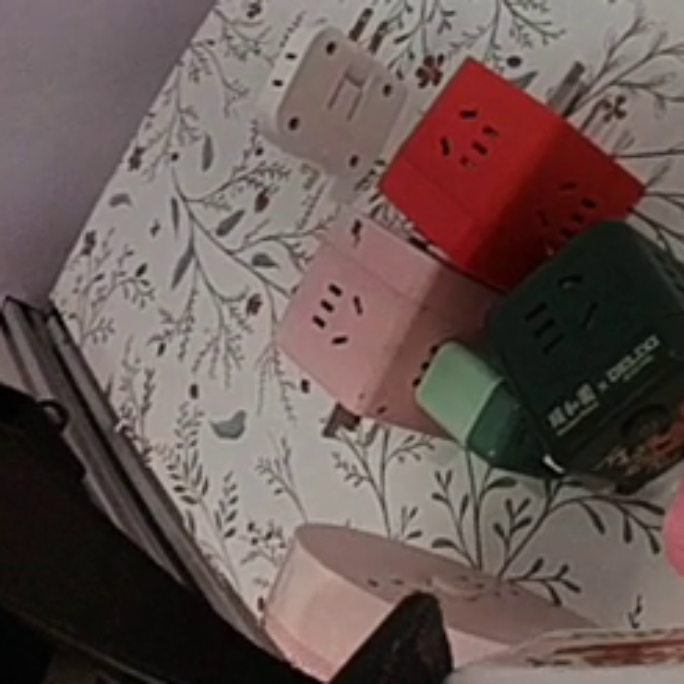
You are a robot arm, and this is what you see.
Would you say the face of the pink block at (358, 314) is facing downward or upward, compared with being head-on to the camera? Upward.
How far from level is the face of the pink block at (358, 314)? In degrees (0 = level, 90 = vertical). 2°.
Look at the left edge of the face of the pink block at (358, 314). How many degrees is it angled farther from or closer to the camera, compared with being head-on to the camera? Farther from the camera by 44°.
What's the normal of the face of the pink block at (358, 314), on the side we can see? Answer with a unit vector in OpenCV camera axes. [-0.69, -0.25, -0.69]
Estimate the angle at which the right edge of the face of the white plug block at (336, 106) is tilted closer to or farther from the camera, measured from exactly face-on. Farther from the camera by 38°.
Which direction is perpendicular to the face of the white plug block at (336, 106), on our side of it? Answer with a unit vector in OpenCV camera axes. [0.62, 0.30, -0.72]
